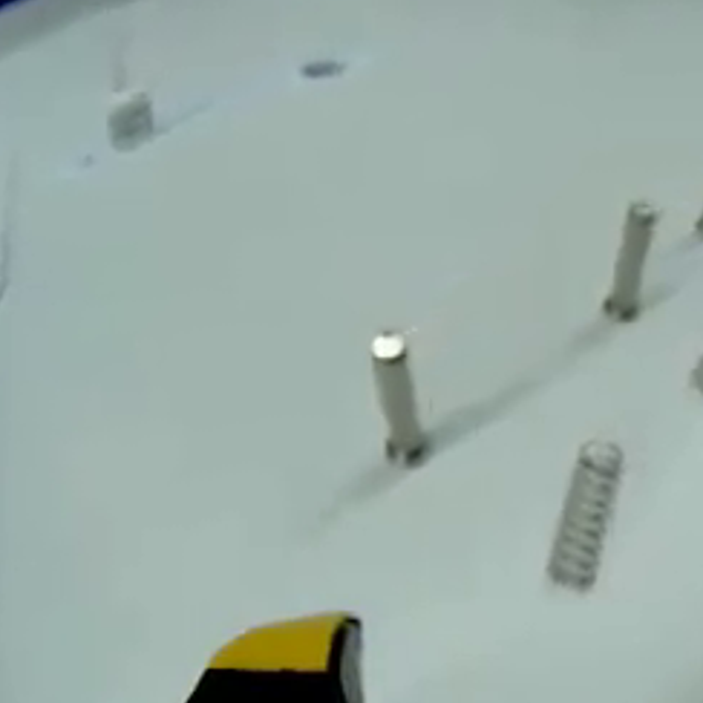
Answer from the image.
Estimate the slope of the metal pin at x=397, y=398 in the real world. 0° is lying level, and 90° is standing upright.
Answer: 89 degrees.
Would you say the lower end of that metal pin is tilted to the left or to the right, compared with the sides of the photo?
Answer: To the right.
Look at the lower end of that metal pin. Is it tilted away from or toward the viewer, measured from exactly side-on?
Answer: Away from the viewer.
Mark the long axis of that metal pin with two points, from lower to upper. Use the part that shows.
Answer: x=410, y=463 and x=385, y=333
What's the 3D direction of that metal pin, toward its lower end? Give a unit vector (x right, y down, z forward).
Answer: x=0.16, y=0.66, z=0.74
